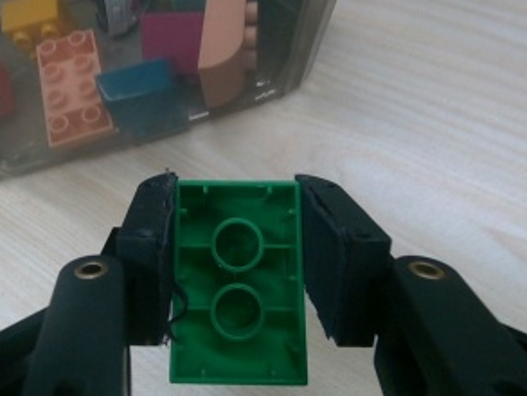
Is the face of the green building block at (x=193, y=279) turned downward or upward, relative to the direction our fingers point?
upward
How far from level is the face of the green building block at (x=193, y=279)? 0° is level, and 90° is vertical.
8 deg
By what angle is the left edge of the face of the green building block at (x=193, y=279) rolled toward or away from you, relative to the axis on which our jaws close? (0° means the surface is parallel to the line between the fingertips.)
0 deg
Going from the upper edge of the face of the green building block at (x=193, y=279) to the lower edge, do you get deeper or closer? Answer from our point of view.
closer
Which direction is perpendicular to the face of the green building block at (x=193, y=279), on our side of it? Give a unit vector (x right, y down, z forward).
[0.15, -0.35, -0.93]
